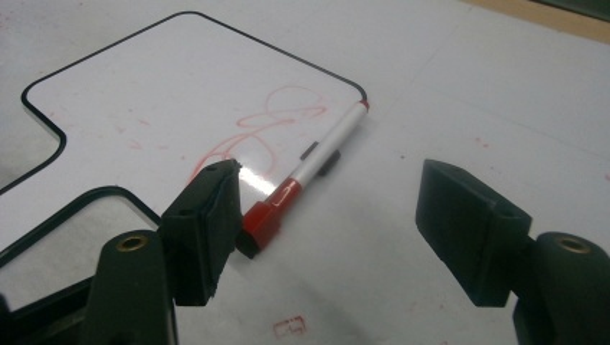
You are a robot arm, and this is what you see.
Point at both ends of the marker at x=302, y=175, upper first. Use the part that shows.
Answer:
x=365, y=100 and x=238, y=249
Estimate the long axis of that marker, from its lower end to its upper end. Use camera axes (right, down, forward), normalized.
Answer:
[0.54, -0.64, 0.55]
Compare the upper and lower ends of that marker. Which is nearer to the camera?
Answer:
Lower.
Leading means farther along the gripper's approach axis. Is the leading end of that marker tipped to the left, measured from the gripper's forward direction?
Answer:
No.
